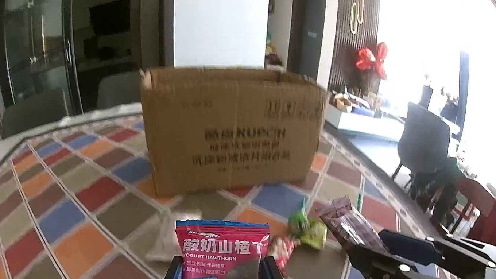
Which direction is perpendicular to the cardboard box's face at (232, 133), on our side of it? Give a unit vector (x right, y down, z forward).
(0.31, 0.45, -0.84)
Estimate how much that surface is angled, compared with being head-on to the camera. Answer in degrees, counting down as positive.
26
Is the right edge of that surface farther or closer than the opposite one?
farther
